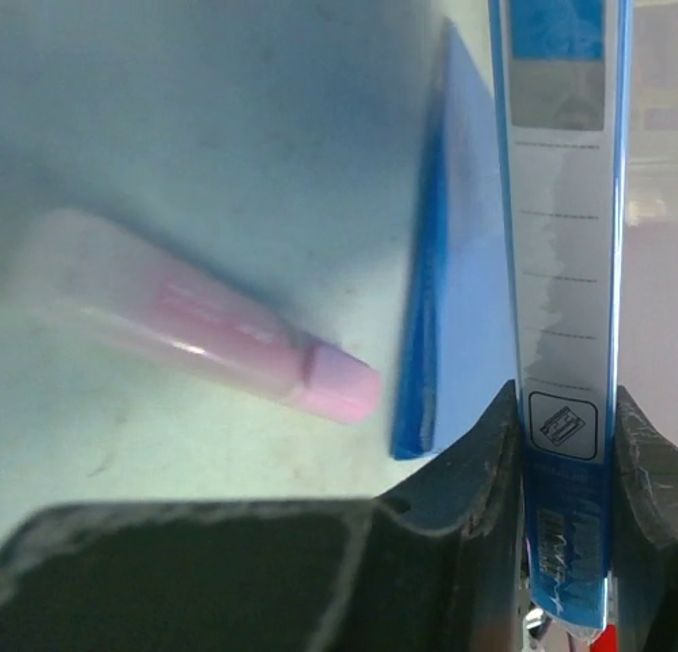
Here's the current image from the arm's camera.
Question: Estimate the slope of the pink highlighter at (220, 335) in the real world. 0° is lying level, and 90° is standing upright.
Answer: 4 deg

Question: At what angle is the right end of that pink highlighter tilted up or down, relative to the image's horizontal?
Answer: 24 deg down

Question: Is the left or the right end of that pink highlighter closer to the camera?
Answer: Left

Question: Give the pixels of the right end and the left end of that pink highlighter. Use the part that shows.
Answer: (376, 406) and (15, 244)

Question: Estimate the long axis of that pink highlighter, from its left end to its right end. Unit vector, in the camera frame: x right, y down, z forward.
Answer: x=0.54, y=0.36, z=0.76

